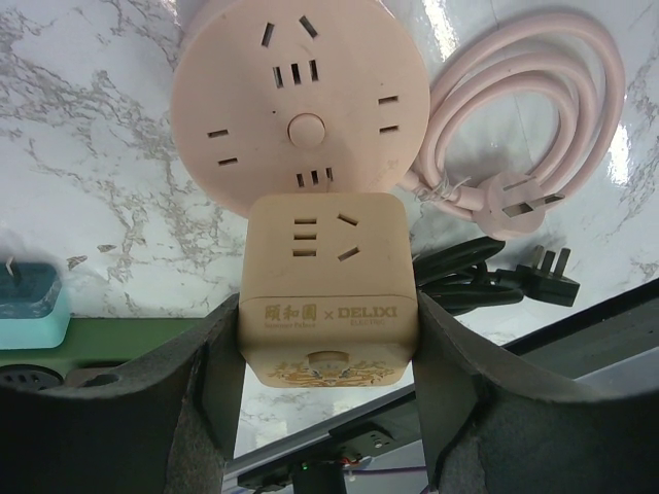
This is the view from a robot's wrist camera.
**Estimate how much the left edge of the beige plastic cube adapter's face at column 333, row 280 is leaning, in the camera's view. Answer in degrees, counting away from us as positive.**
1

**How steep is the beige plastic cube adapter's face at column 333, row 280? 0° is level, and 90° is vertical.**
76°

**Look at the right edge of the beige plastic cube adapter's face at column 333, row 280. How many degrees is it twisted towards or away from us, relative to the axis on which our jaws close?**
0°

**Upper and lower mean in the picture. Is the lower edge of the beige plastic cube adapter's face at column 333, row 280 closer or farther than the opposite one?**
closer

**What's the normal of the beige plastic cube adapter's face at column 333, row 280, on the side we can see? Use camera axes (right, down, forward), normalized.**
x=-0.03, y=-0.51, z=-0.86

